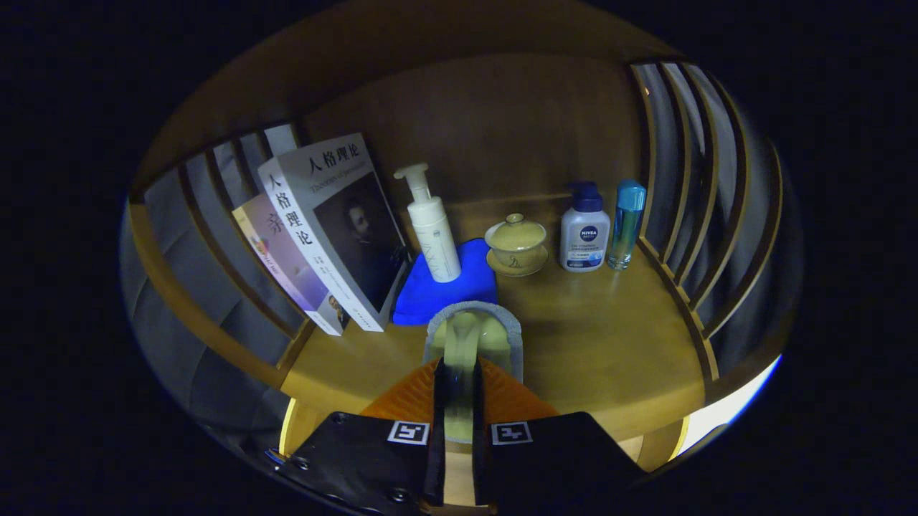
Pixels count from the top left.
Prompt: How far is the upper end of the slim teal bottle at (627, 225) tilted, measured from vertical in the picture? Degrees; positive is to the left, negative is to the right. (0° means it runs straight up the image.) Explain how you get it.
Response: Ends: upper (632, 180); lower (615, 269)
Result: -11

